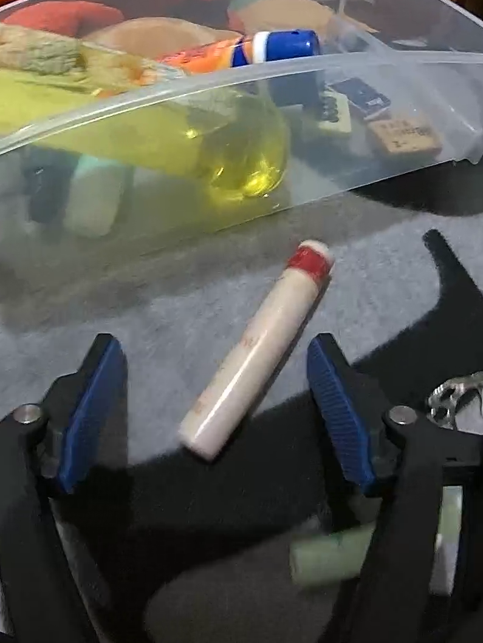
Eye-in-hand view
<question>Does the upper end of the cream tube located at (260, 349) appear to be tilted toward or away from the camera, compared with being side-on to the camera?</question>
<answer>Away.</answer>
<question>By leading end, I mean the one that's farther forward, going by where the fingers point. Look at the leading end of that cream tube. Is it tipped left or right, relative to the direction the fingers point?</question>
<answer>Right.</answer>
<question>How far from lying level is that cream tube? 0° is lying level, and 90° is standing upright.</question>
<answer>0 deg.</answer>
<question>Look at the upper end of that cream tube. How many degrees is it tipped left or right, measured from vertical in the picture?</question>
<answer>Right by 32 deg.</answer>
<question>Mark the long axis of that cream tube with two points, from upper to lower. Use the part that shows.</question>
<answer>(323, 243) and (192, 451)</answer>
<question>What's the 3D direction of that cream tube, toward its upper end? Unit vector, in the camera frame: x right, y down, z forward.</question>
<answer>x=0.52, y=-0.79, z=0.34</answer>
